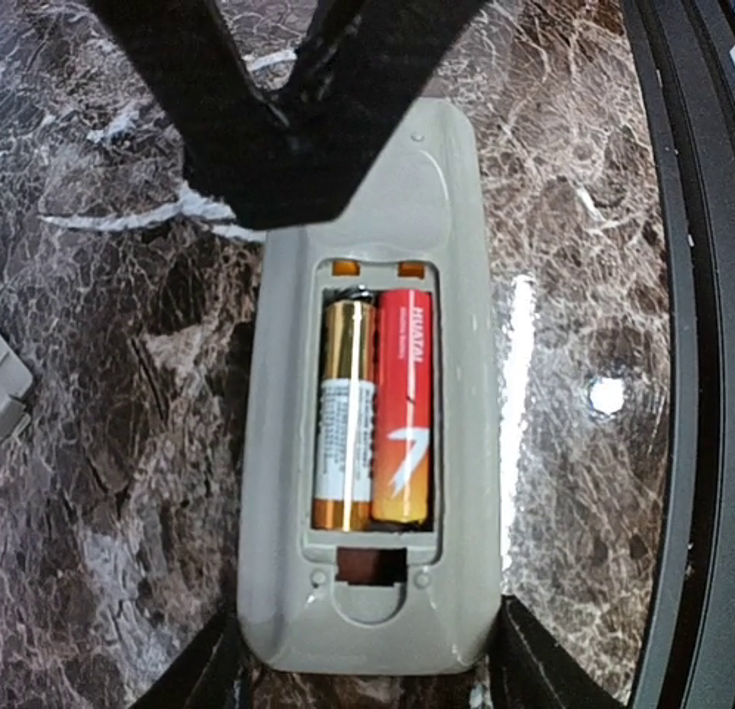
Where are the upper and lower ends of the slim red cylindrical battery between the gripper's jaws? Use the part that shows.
(405,290) and (401,523)
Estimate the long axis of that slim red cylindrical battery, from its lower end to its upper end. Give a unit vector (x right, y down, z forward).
x=0.03, y=-0.96, z=0.29
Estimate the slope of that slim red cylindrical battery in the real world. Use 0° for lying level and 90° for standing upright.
1 degree
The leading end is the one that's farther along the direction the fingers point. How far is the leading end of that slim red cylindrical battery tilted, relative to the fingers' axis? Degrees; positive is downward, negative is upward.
-49
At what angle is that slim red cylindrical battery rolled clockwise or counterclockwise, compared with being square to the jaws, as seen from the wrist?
4 degrees CW
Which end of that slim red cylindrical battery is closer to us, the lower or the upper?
lower
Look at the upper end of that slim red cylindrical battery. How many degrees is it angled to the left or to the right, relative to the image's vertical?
1 degree right
